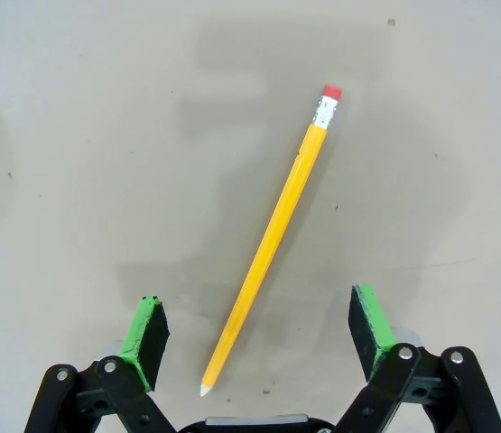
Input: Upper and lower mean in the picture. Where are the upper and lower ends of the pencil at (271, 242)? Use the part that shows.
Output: (336, 86) and (201, 396)
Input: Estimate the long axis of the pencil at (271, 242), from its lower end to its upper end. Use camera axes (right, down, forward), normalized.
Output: (0.34, -0.88, -0.34)
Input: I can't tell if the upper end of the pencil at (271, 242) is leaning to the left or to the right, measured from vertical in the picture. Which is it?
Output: right
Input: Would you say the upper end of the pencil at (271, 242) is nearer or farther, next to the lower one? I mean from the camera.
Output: nearer
